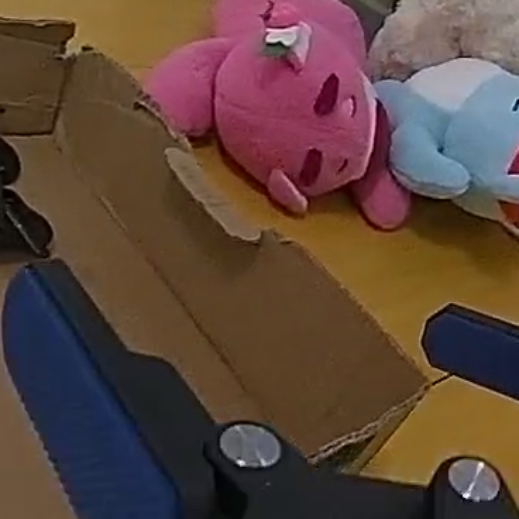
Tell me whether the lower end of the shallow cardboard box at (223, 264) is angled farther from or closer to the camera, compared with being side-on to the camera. Closer.
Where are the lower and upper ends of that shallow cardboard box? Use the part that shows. (377, 445) and (56, 88)
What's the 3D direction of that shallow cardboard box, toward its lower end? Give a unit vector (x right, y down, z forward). [0.62, 0.61, -0.49]
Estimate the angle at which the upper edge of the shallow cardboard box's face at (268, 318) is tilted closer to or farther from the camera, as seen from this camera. 7 degrees closer.
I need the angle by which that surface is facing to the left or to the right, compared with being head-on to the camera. 41 degrees left.
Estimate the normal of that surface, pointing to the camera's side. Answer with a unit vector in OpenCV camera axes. [-0.66, 0.06, -0.75]
